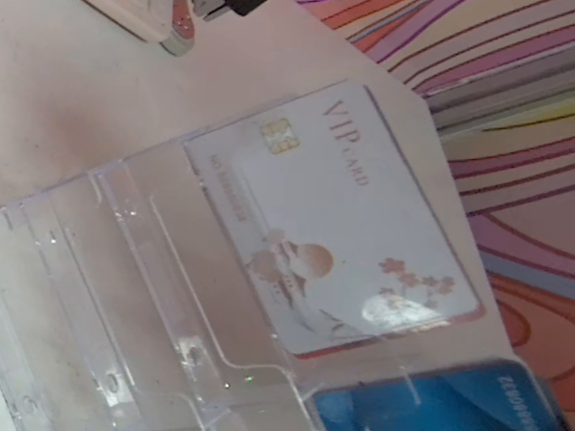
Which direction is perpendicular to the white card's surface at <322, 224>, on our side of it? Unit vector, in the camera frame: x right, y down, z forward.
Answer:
(0.29, 0.07, -0.96)
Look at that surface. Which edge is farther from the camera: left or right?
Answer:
The right edge
